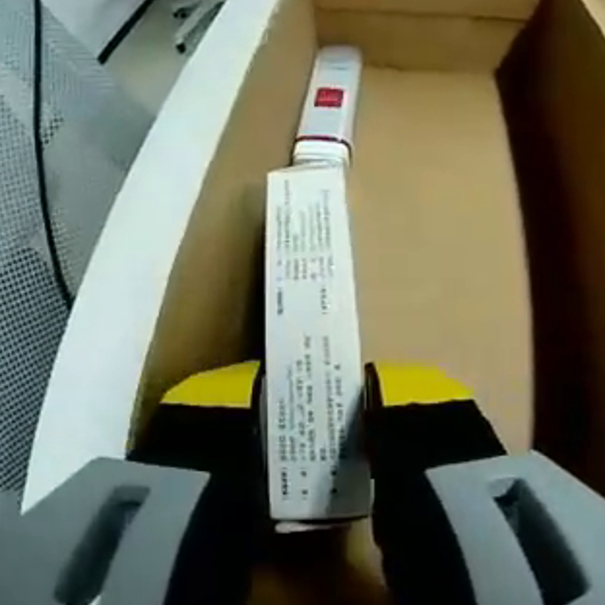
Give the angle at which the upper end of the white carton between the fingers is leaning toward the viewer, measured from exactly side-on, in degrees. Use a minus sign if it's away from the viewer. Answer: -22
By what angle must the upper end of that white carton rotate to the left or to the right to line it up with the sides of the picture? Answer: Turn it 2 degrees right.
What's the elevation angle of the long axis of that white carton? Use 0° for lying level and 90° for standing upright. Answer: 3 degrees.
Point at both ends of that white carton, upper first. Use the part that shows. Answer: x=308, y=166 and x=317, y=520
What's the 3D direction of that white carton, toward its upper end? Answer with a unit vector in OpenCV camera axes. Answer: [-0.01, -0.92, 0.40]
